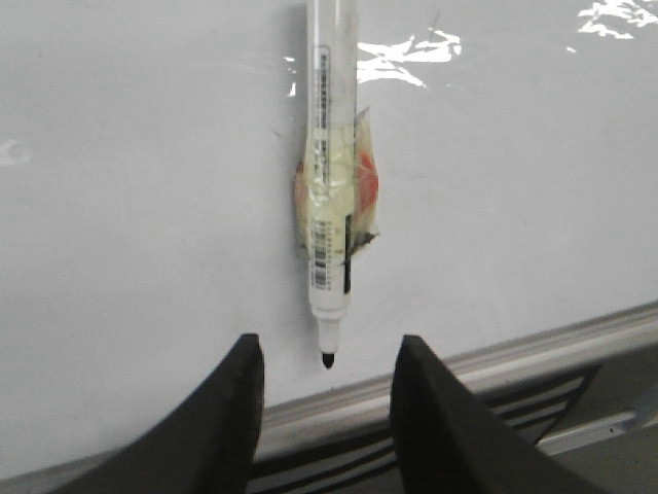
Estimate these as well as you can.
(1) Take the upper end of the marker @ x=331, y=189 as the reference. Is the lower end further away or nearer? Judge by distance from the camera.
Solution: further away
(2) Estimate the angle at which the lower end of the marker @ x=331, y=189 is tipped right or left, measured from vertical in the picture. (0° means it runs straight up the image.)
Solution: left by 1°
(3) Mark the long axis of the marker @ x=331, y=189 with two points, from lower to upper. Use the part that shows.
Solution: x=326, y=367 and x=335, y=0
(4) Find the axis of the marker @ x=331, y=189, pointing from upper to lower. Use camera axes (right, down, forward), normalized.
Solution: x=-0.02, y=0.96, z=0.28
